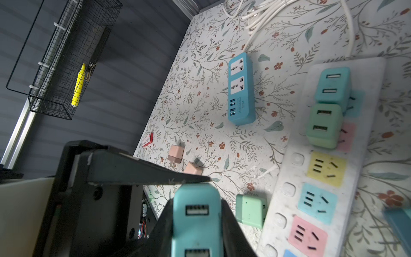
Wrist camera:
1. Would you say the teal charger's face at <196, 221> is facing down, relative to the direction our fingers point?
No.
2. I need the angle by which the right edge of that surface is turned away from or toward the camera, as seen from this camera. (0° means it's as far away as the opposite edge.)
0 deg.
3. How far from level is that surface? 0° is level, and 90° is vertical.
45 deg.
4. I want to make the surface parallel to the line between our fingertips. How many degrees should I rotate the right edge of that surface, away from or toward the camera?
Turn it 1 deg away from the camera.
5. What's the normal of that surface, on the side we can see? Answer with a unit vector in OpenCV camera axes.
x=0.05, y=-0.25, z=-0.97
